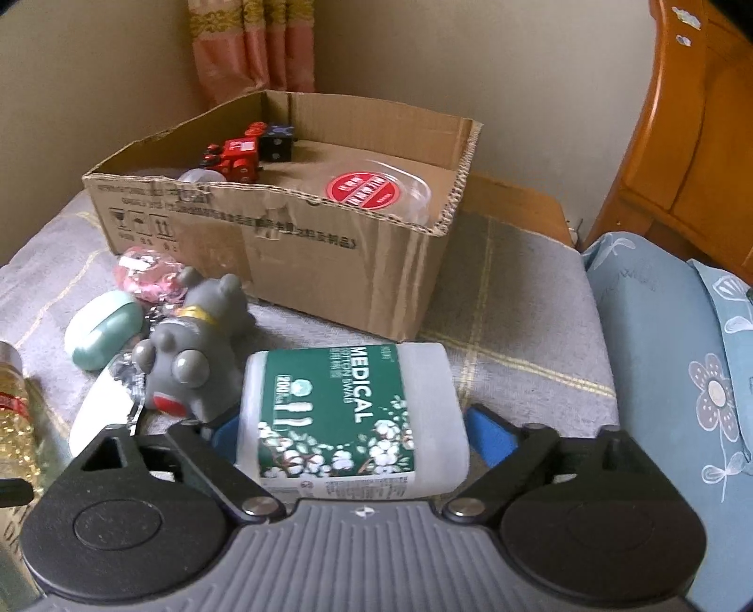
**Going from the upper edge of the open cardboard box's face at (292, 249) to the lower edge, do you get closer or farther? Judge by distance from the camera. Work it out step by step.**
Normal (right, down, forward): x=-0.29, y=0.66, z=-0.70
Result: farther

